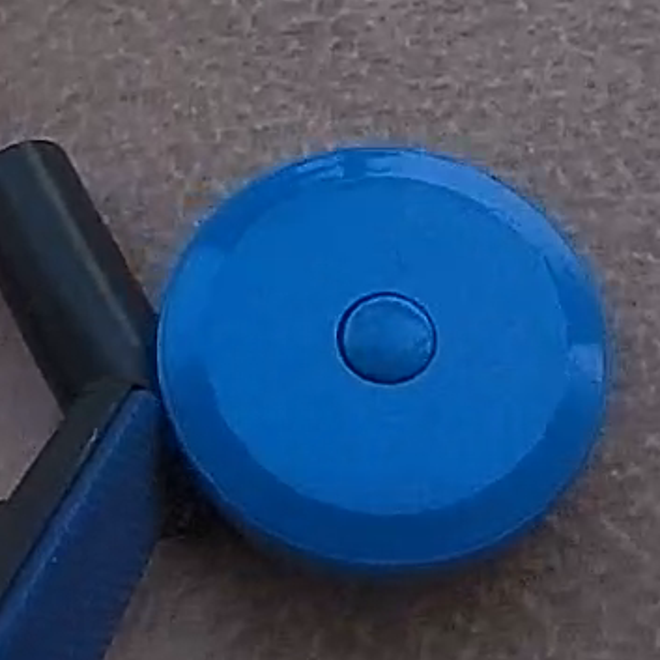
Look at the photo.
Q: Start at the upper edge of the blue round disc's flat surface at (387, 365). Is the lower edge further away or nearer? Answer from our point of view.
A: nearer
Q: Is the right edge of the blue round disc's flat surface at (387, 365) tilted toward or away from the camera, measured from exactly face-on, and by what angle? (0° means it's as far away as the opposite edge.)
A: toward the camera by 5°
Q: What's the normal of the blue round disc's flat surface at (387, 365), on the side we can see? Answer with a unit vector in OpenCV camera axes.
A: [-0.13, -0.18, -0.98]
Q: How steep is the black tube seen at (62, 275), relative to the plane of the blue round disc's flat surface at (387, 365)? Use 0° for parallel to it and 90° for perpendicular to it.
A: 5°
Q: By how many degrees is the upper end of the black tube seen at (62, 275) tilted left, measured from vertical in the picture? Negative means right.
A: 27
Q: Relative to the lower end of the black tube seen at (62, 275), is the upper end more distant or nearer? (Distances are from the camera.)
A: more distant
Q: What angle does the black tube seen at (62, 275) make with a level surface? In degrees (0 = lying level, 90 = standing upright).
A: 3°
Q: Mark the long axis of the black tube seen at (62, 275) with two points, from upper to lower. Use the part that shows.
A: (0, 150) and (129, 398)
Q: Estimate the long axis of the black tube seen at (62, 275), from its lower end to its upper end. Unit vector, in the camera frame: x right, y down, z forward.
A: [-0.52, -0.80, 0.30]
